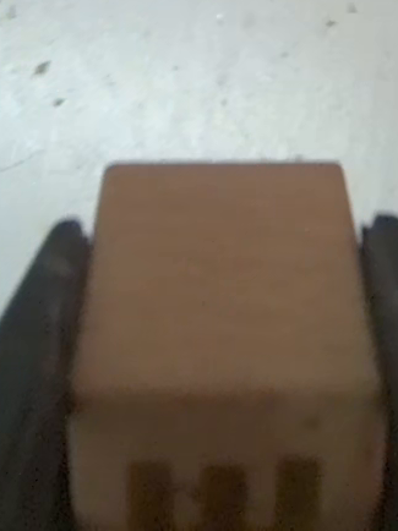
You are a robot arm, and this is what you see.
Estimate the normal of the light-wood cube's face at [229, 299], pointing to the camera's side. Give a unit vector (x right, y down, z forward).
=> (-0.05, -0.67, -0.74)
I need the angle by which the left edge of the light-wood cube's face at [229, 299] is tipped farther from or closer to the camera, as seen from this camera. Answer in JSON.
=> {"direction": "farther", "degrees": 2}
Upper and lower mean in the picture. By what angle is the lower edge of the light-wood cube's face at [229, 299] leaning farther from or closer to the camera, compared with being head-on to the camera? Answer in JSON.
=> {"direction": "closer", "degrees": 40}
